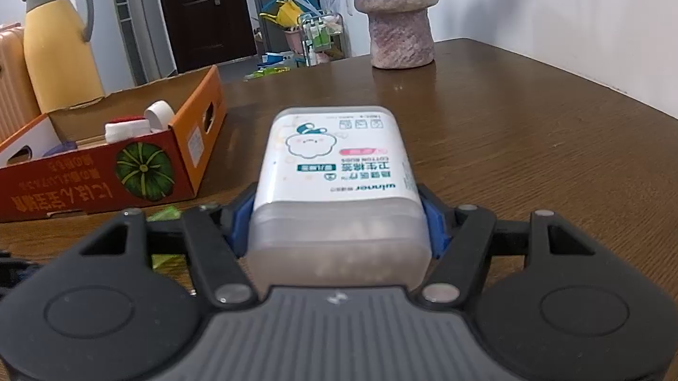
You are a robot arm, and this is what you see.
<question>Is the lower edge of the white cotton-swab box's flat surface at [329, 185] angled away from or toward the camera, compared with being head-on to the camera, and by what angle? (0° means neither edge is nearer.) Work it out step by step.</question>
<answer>Normal (right, down, forward): x=0.01, y=-0.69, z=-0.72
Result: 45 degrees toward</answer>
